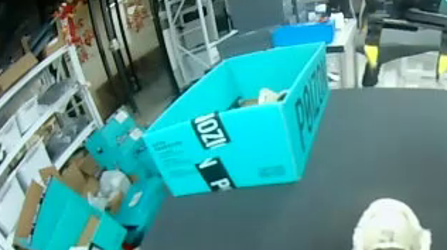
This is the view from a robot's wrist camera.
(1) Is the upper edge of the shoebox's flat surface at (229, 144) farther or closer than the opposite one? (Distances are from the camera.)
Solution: Closer
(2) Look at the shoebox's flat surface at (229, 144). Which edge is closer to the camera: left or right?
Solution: The right edge
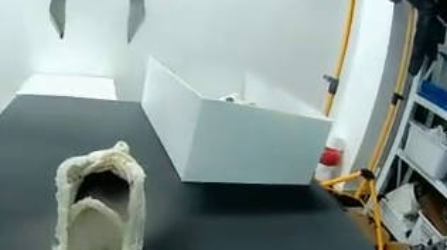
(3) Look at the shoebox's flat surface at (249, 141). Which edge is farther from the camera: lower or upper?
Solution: The lower edge
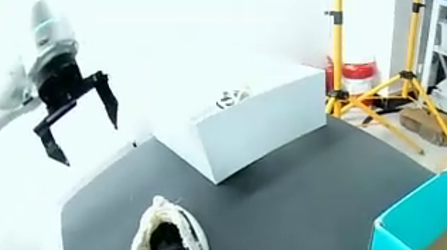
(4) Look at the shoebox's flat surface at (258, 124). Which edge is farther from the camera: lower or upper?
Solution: The lower edge
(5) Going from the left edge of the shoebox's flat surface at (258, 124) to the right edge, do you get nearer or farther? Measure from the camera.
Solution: Farther
